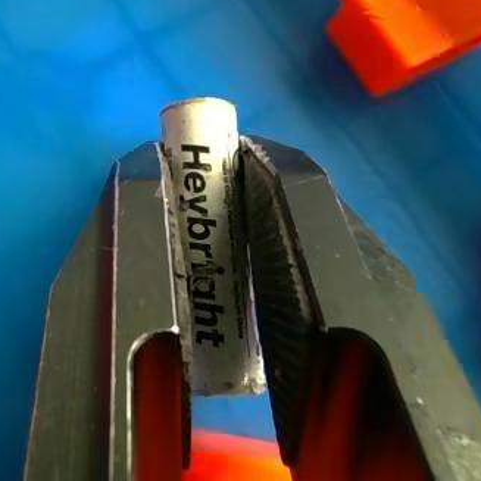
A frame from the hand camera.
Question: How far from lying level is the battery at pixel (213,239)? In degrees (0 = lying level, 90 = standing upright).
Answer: 6°

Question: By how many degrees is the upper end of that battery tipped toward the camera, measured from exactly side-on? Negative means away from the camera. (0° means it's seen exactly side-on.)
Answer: -1

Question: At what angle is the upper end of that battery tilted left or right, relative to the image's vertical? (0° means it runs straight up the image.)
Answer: 6° left

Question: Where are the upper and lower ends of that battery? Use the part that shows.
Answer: (198,98) and (228,394)

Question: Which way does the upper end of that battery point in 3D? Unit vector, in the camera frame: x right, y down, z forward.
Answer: (-0.10, -1.00, 0.01)

